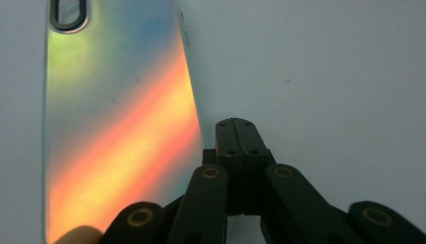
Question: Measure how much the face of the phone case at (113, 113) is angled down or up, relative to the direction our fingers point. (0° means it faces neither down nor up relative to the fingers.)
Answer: Up by 35 deg

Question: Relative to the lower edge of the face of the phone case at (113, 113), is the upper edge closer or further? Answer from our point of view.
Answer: Further

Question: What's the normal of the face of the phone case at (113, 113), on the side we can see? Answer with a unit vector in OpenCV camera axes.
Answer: x=0.04, y=-0.30, z=-0.95

